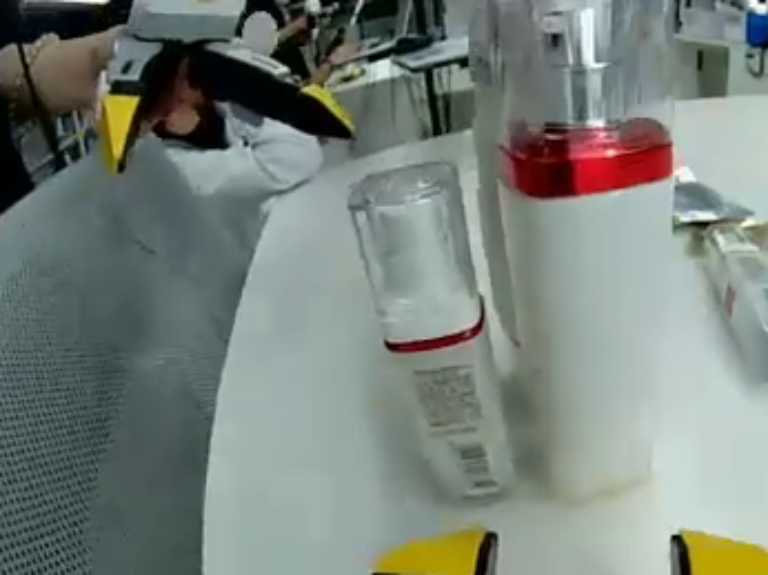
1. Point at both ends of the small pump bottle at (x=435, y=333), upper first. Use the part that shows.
(x=401, y=164) and (x=482, y=499)
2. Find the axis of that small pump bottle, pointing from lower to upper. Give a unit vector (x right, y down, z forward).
[-0.24, -0.88, -0.42]
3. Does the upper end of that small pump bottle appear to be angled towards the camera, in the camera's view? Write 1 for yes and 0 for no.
1
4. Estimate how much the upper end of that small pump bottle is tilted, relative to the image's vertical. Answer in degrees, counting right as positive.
-14
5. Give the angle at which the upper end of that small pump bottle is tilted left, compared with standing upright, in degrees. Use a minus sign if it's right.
-2
